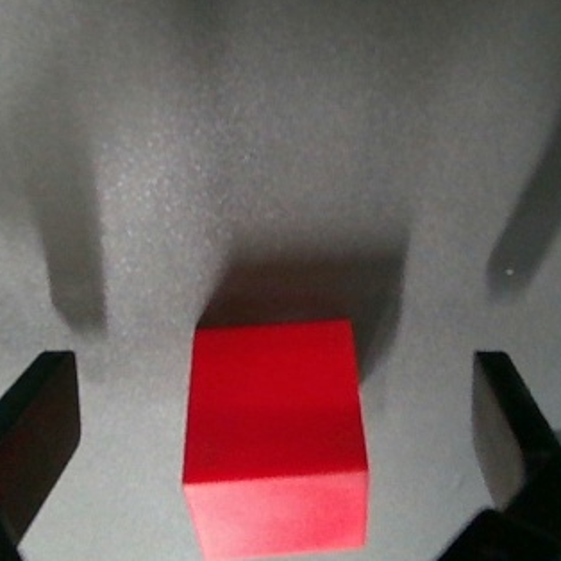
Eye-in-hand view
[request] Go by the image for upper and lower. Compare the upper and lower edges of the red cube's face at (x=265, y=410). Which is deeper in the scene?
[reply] the upper edge
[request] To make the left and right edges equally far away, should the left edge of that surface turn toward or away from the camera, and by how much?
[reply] turn it 6° toward the camera
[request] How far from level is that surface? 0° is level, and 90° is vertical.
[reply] 86°
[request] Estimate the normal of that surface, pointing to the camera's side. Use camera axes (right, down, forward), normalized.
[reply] (-0.07, -0.64, -0.76)
